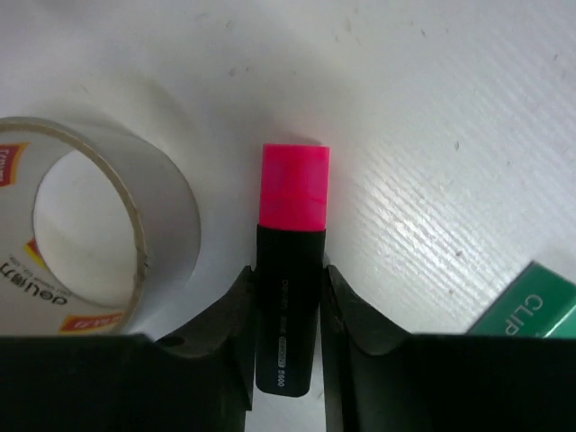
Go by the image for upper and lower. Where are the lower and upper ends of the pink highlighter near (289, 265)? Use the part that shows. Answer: (281, 395) and (297, 145)
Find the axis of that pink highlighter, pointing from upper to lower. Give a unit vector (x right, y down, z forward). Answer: [-0.06, 0.99, 0.15]
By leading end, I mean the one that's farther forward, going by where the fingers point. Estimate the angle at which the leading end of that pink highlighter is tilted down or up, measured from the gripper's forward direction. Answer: 51 deg up.
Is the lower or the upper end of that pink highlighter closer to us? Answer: Upper.
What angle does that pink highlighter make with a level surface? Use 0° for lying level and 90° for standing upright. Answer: 1 deg.
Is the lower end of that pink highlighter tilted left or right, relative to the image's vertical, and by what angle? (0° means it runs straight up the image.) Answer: 3 deg left.
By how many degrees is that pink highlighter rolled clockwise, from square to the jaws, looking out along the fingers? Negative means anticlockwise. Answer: 5
